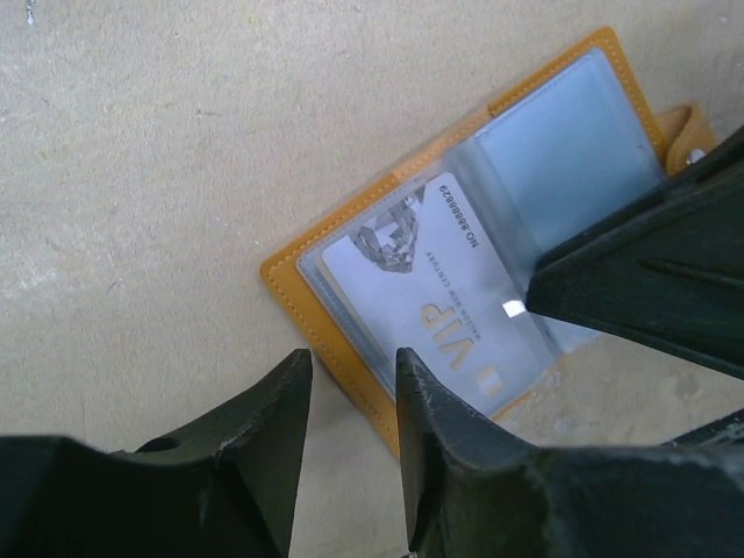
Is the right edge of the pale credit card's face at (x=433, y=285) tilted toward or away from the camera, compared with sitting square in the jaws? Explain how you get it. Normal (right, down, forward): [0.18, 0.14, -0.97]
Line between the fingertips: [1.00, 0.00, 0.00]
Result: Away from the camera
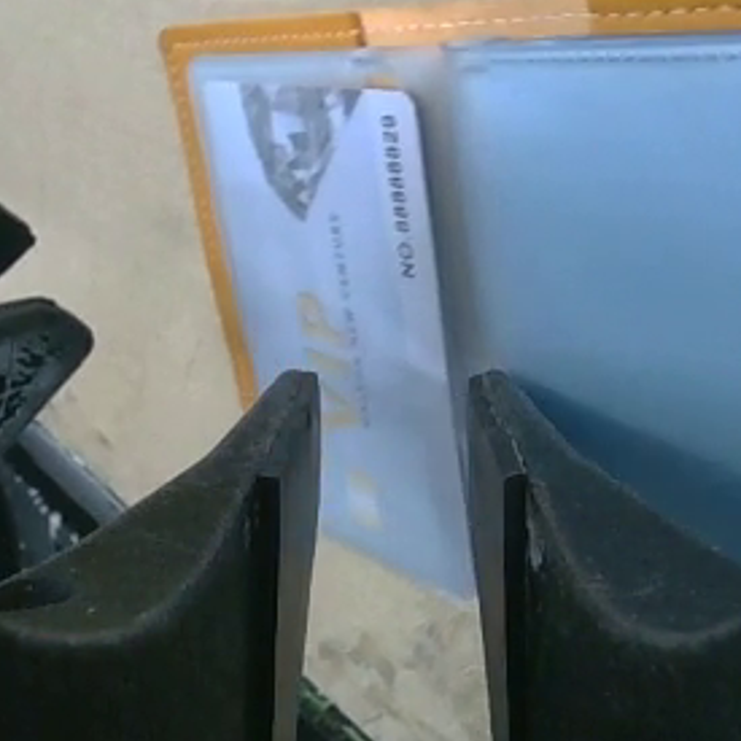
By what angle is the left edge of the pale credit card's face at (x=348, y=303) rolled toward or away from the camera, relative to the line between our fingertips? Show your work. Normal (right, down, forward): [-0.74, 0.39, -0.55]
Line between the fingertips: [1.00, 0.00, -0.03]
Result: Away from the camera by 46°
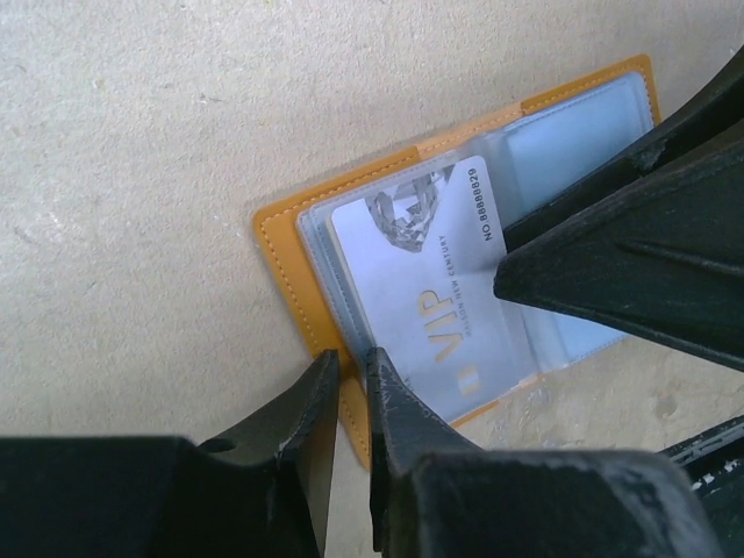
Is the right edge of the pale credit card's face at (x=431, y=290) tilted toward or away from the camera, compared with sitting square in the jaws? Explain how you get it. Normal (right, down, forward): [0.26, 0.21, -0.94]
Line between the fingertips: [1.00, 0.00, 0.00]
Result: Away from the camera
